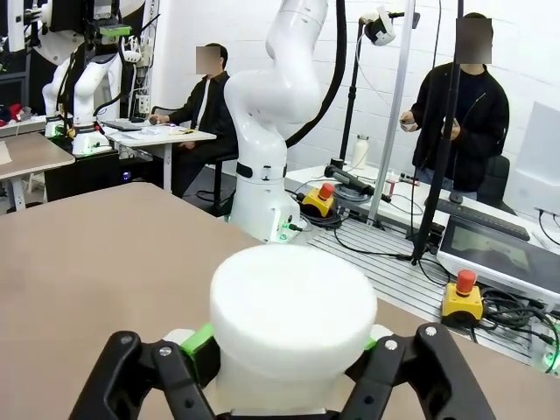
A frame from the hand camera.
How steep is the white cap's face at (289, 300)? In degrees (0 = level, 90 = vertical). 6 degrees
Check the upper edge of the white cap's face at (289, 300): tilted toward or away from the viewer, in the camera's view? Away from the viewer
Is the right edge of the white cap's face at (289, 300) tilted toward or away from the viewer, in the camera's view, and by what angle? Away from the viewer by 5 degrees
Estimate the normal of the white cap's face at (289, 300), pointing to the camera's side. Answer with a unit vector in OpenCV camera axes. x=0.05, y=-0.89, z=-0.44
